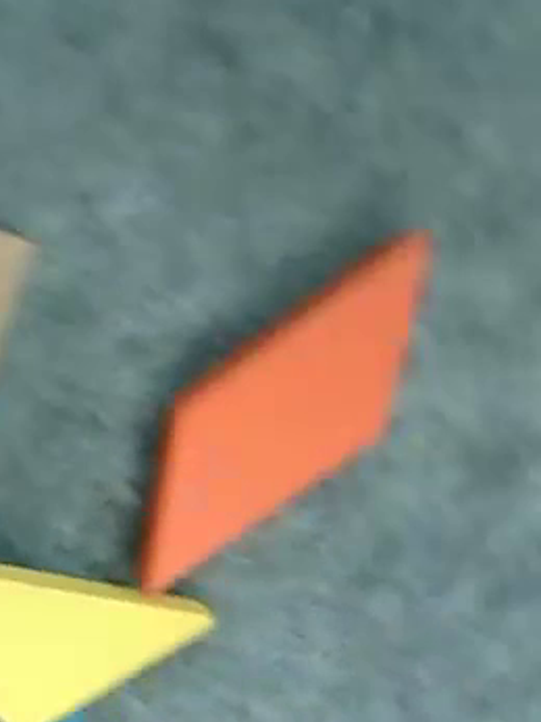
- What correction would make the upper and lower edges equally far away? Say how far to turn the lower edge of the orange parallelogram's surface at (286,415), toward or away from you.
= turn it 11 degrees toward me
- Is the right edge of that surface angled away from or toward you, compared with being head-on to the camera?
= away from me
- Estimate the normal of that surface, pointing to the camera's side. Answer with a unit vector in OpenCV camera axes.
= (0.36, 0.13, -0.92)
